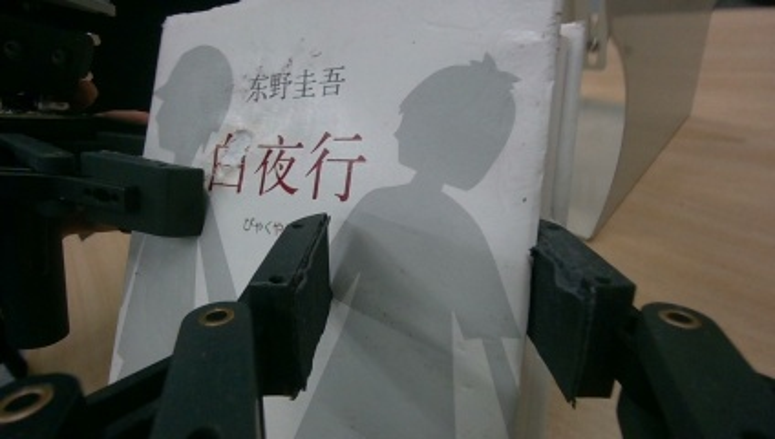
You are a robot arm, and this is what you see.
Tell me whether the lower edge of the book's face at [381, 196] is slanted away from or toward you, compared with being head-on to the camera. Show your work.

Normal (right, down, forward): [-0.43, -0.11, -0.90]
Result: Toward.

